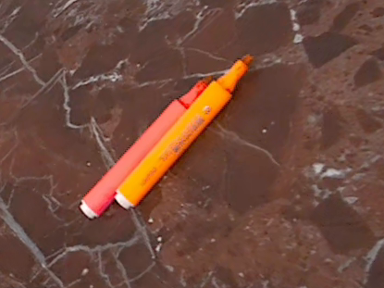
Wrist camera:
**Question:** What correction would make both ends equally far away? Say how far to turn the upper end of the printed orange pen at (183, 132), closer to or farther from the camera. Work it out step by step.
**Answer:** Ends: upper (251, 56); lower (120, 204)
Axis, lower to upper (right, down, forward): [0.67, -0.75, -0.01]
Result: 0°

